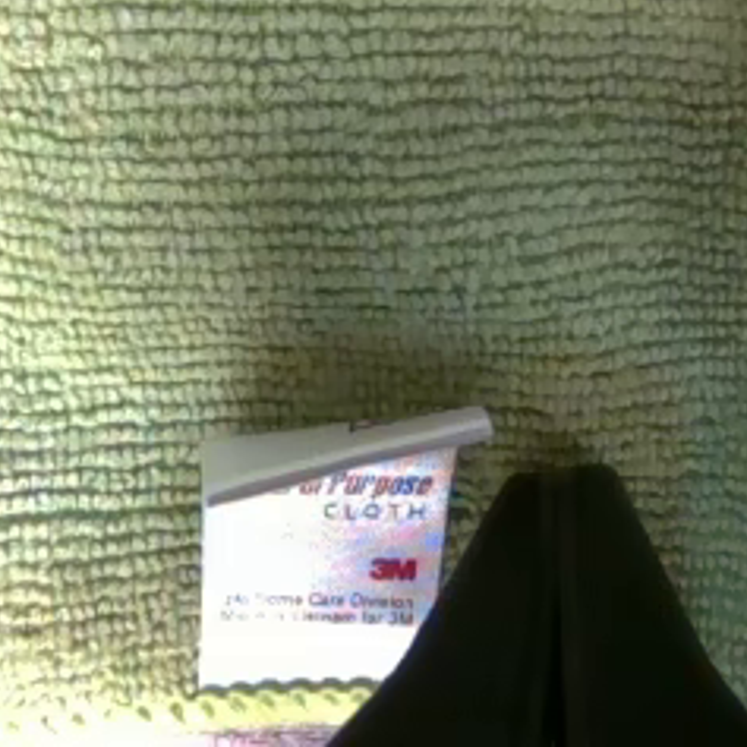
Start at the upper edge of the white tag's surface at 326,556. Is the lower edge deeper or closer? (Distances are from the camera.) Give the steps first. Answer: Normal (right, down, forward): (-0.02, 0.44, -0.90)
Result: Deeper.
